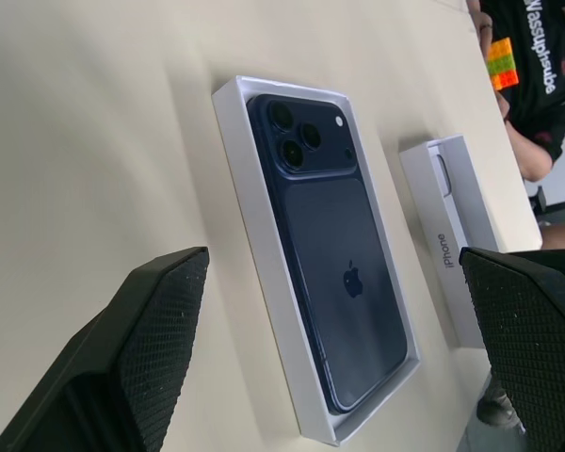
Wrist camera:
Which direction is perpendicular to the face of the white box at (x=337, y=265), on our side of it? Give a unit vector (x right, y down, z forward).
x=0.67, y=-0.22, z=-0.71

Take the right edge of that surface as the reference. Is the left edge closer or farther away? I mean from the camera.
closer

